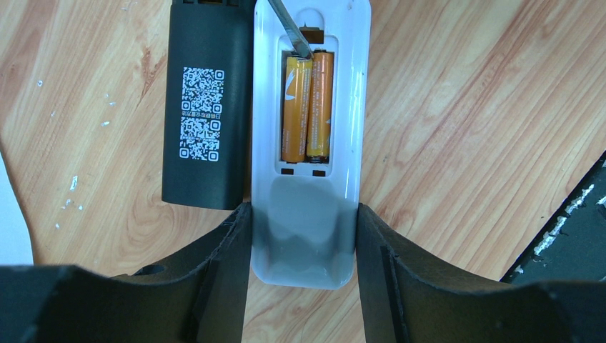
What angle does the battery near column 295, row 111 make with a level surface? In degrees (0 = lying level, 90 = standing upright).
2 degrees
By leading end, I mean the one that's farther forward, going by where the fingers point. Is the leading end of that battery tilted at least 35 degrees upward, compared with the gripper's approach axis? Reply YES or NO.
YES
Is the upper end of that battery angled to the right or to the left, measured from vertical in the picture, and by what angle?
2 degrees right
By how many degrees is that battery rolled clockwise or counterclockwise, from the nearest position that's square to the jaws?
2 degrees CW
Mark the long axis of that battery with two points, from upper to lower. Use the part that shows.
column 297, row 56 and column 293, row 162
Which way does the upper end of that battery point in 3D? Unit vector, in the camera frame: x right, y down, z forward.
[0.04, -0.99, -0.15]
